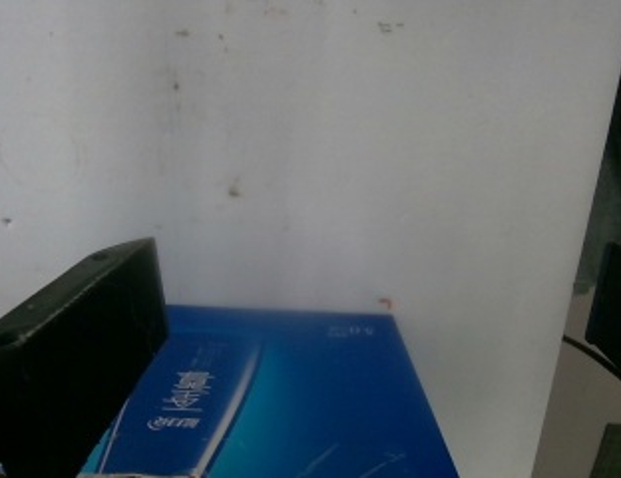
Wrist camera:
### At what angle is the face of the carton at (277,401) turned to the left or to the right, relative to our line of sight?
0°

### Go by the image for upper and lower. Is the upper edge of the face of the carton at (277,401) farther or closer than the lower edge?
Farther

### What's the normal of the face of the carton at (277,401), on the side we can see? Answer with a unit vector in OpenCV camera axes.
[0.04, -0.96, -0.28]

